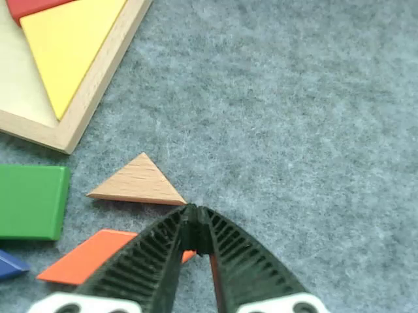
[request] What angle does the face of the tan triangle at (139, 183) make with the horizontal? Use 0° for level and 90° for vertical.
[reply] 1°
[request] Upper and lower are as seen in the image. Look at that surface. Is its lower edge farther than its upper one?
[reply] no
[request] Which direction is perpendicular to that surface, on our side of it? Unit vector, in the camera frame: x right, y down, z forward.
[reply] (0.04, -0.29, -0.96)
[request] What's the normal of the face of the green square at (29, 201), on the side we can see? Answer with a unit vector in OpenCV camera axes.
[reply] (0.05, -0.31, -0.95)
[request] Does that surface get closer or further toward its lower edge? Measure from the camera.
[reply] closer
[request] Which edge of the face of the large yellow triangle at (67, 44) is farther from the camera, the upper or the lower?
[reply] the upper edge
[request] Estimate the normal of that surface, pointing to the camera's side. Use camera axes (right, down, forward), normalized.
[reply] (0.03, -0.29, -0.96)
